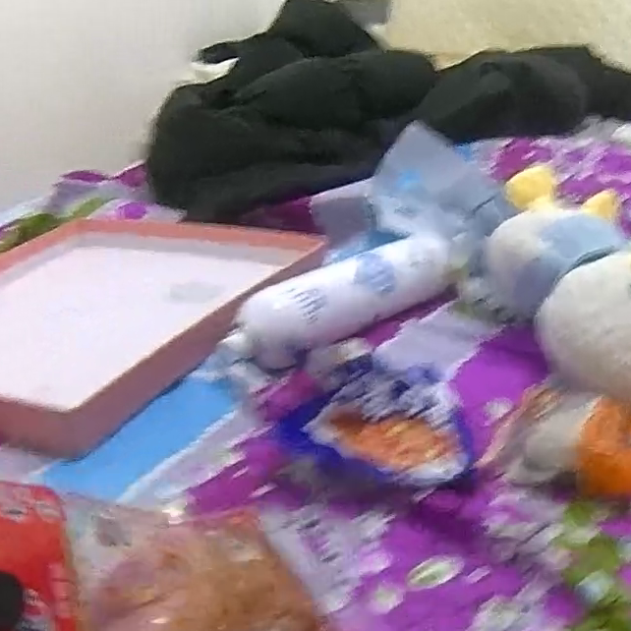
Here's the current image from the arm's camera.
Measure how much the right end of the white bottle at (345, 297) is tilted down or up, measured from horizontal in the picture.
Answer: 24° up
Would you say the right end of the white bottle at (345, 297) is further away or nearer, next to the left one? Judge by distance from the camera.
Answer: further away
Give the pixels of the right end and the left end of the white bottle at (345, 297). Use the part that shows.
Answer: (460, 250) and (233, 350)
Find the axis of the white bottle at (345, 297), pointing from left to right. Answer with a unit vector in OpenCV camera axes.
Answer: (0.68, -0.31, 0.67)
